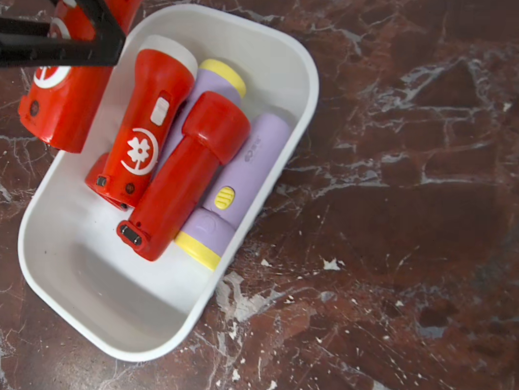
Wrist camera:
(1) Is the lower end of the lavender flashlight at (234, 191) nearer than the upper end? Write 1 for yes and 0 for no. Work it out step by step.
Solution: Ends: lower (193, 257); upper (280, 118)
Axis, upper to lower (right, down, forward): (-0.52, 0.80, -0.30)
Result: 1
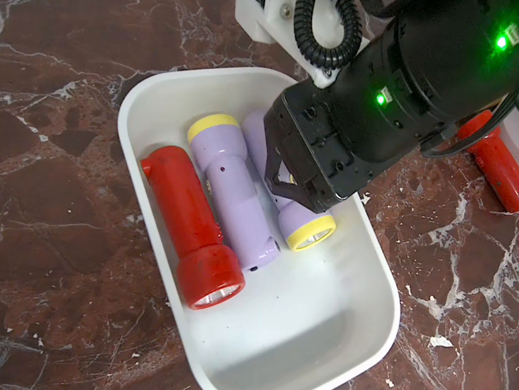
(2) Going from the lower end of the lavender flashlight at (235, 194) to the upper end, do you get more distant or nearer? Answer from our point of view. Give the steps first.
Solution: Ends: upper (206, 116); lower (261, 267)
Axis, lower to upper (right, down, forward): (-0.35, -0.90, 0.28)
Result: more distant
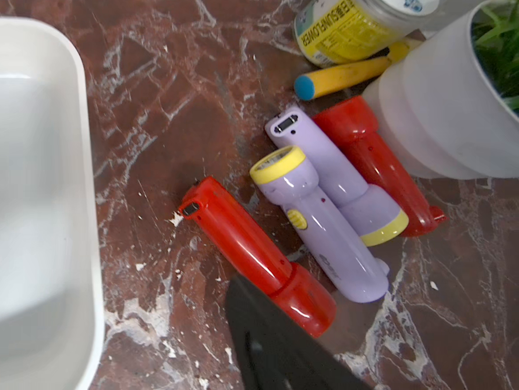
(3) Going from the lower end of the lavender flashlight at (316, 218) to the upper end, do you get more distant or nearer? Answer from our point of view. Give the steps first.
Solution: Ends: upper (272, 152); lower (371, 301)
Axis, lower to upper (right, down, forward): (-0.48, -0.82, -0.32)
Result: nearer
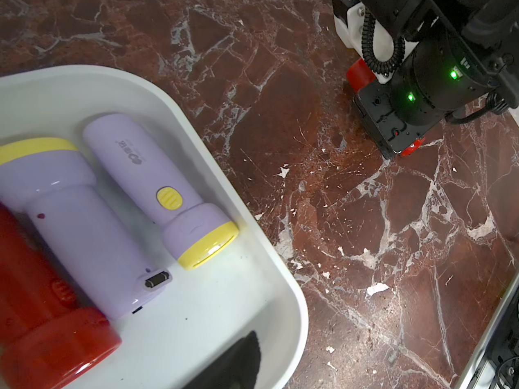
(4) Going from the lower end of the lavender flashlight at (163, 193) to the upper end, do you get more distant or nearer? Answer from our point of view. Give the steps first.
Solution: Ends: upper (95, 119); lower (217, 254)
Axis, lower to upper (right, down, forward): (-0.63, -0.75, 0.20)
Result: more distant
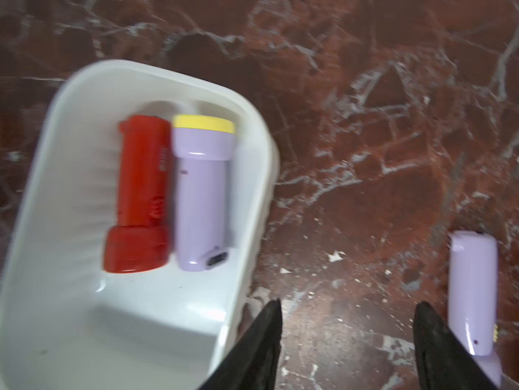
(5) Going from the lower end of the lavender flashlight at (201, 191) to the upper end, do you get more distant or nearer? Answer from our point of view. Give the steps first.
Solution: Ends: upper (206, 116); lower (197, 271)
Axis, lower to upper (right, down, forward): (0.05, -0.99, -0.14)
Result: nearer
